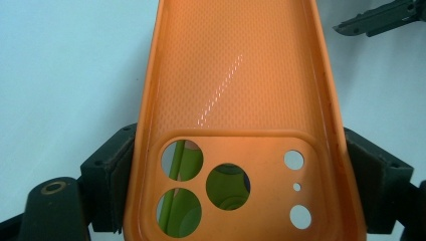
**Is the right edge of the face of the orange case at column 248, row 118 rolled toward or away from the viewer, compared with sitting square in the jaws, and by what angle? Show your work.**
Normal (right, down, forward): (-0.02, -0.38, -0.93)
Line between the fingertips: (1.00, 0.00, 0.00)
Result: toward the viewer by 1°

